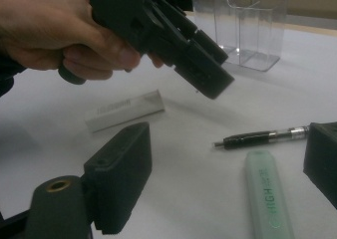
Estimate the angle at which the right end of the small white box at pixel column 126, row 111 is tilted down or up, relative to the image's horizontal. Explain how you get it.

Ends: right column 162, row 99; left column 86, row 123
Result: Up by 18 degrees.

